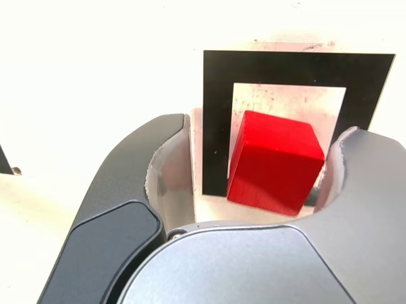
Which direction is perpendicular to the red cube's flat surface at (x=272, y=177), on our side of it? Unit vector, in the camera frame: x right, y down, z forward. (-0.18, 0.56, -0.81)
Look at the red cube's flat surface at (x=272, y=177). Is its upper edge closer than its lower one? Yes.
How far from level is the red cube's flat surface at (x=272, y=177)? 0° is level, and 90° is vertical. 3 deg.
